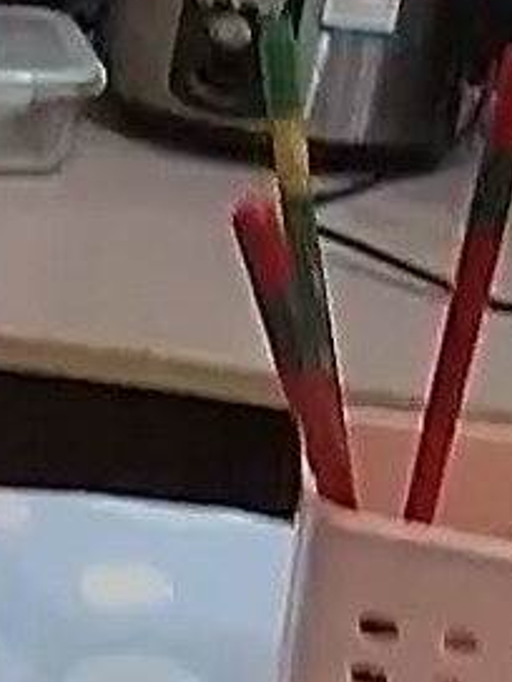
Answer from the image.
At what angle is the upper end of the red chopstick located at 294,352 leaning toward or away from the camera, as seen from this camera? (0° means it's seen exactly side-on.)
36 deg toward the camera
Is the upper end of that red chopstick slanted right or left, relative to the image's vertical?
left
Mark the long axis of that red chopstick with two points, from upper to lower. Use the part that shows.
244,194 and 345,509
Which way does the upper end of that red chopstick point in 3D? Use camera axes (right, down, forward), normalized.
x=-0.26, y=-0.78, z=-0.58
